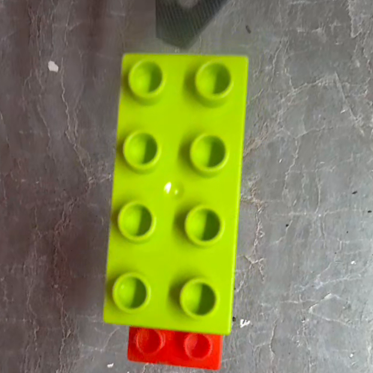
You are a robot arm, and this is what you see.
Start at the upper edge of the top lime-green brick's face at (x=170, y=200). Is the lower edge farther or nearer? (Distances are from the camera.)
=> nearer
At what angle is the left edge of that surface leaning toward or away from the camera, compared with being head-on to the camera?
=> away by 4°
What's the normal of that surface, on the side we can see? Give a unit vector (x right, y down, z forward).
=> x=-0.04, y=-0.20, z=-0.98
